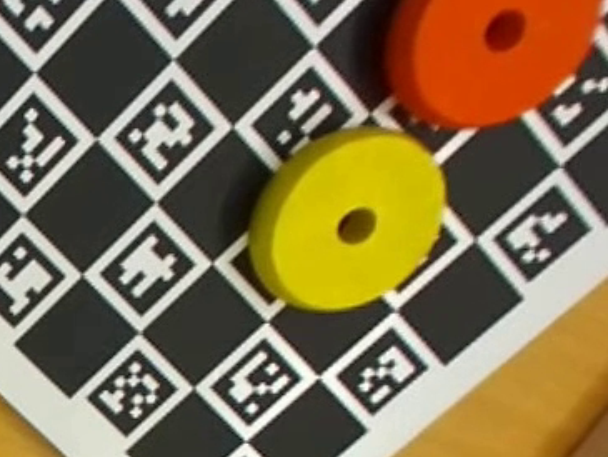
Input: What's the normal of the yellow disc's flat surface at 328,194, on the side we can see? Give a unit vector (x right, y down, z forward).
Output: x=0.50, y=0.19, z=-0.85
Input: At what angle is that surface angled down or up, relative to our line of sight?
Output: Down by 12 degrees.
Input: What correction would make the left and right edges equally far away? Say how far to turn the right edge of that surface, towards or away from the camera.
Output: Turn it towards the camera by 31 degrees.
